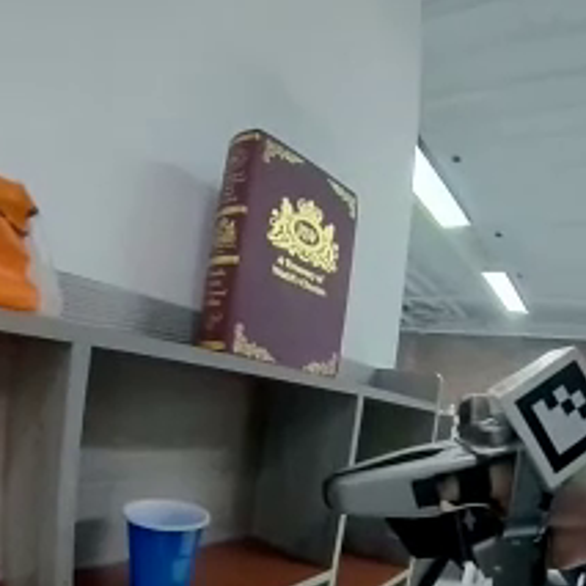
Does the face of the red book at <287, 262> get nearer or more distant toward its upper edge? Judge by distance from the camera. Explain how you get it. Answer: Normal (right, down, forward): (0.70, -0.11, -0.71)
Result: more distant
